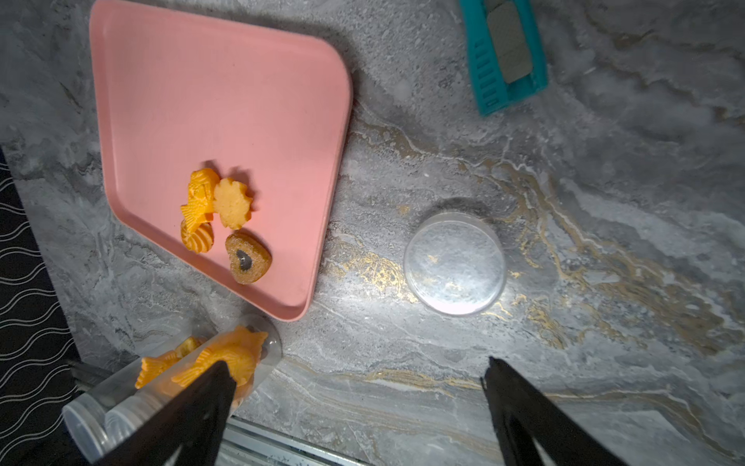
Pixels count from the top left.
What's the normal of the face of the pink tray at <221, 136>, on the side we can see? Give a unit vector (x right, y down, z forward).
[-0.36, 0.25, -0.90]

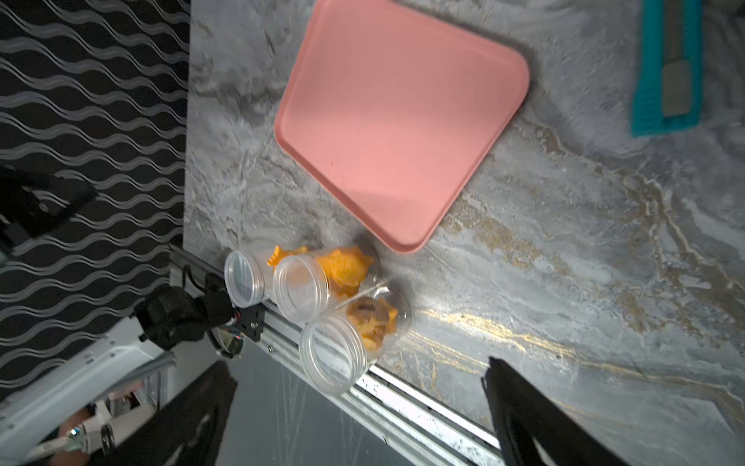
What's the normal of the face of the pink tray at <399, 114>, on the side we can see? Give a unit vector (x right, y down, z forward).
[-0.52, 0.07, -0.85]

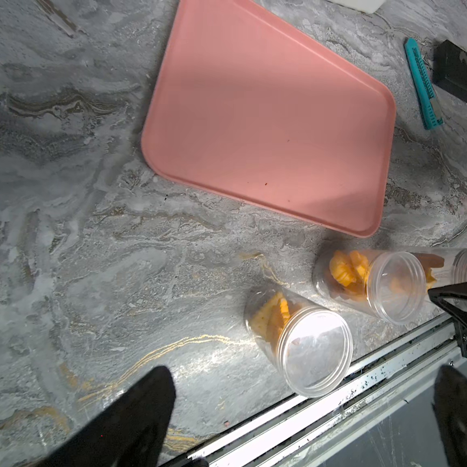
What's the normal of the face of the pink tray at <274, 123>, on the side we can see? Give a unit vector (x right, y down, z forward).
[0.21, -0.06, -0.98]

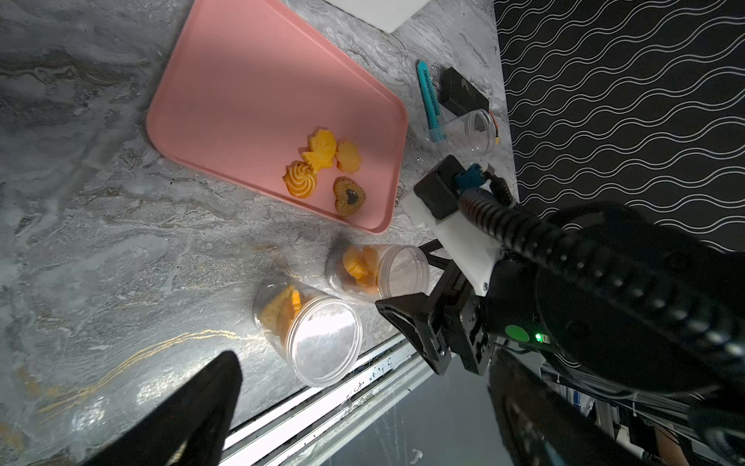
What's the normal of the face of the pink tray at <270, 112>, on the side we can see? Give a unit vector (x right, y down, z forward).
[0.62, -0.04, -0.78]

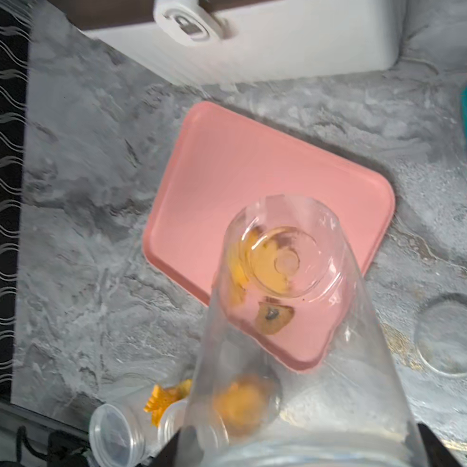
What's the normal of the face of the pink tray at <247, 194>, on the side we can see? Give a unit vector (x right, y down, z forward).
[-0.58, -0.11, -0.81]

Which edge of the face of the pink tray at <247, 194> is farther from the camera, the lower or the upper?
Upper

